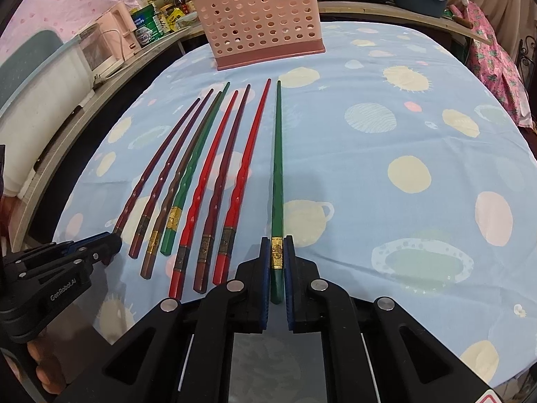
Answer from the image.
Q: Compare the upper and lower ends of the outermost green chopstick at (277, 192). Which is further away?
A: The upper end
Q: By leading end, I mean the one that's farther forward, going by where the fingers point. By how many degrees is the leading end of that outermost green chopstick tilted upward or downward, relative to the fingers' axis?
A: Upward by 39°
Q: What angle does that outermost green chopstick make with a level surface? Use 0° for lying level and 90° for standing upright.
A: 2°
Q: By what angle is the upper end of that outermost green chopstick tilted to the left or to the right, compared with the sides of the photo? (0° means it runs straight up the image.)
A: To the right by 1°
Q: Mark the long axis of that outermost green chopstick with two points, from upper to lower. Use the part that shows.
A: (279, 80) and (277, 304)
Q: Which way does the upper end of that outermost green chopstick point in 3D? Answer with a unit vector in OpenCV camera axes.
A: x=0.03, y=-0.84, z=0.54
